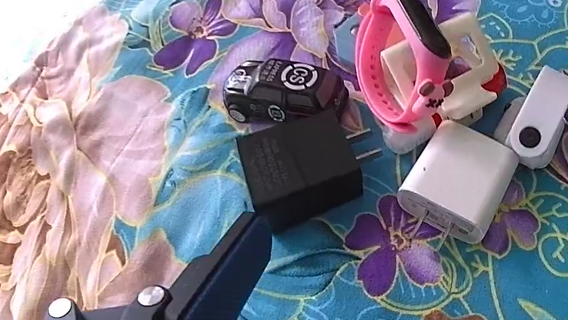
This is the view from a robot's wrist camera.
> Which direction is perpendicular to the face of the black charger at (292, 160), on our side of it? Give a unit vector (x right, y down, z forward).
[-0.14, -0.50, -0.85]
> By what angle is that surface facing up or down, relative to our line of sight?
up by 30 deg
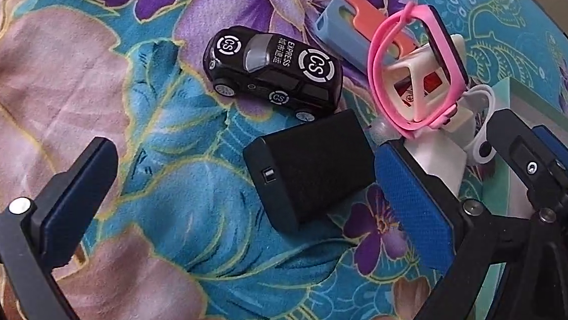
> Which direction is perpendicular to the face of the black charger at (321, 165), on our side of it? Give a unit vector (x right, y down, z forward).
[0.43, -0.20, -0.88]
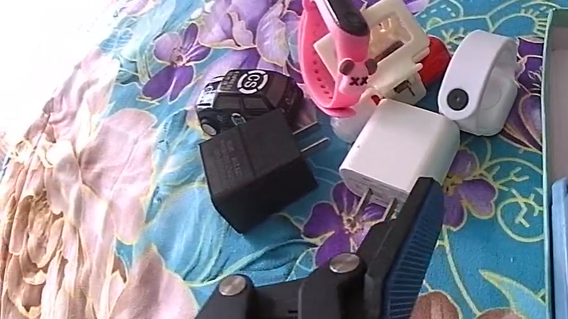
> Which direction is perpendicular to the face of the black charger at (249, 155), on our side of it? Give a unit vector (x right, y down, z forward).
[-0.29, -0.57, -0.77]
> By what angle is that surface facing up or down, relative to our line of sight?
up by 38 deg
